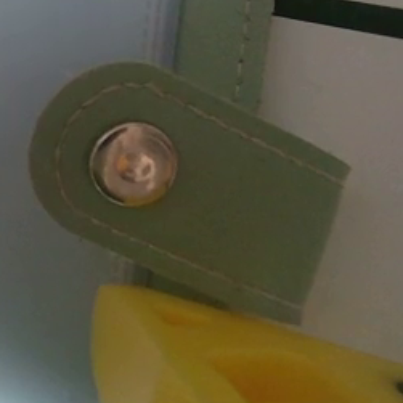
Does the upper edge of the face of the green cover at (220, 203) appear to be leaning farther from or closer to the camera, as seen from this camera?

Closer to the camera.

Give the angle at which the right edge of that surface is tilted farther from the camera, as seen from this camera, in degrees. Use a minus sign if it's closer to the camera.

23

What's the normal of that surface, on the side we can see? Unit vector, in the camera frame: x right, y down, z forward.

x=0.35, y=0.27, z=-0.90

